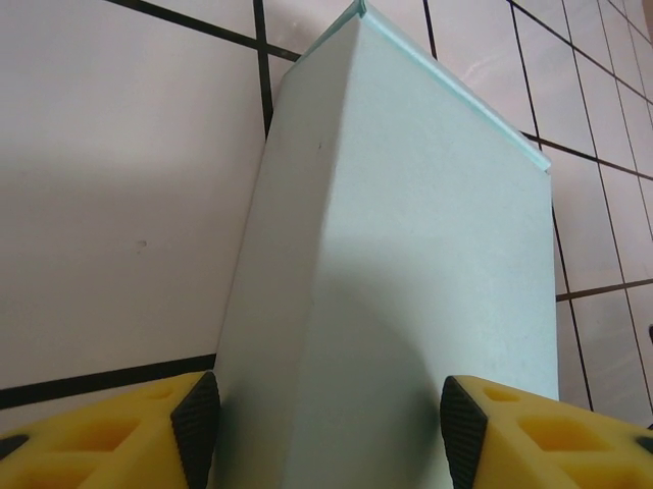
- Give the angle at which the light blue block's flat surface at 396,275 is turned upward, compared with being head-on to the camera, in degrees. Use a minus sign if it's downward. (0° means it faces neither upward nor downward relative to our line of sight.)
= 9
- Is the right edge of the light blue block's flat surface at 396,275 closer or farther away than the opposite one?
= farther away
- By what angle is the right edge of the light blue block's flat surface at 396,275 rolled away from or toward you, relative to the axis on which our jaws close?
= away by 37°
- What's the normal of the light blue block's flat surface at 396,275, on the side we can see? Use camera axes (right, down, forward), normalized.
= [0.60, -0.16, -0.78]
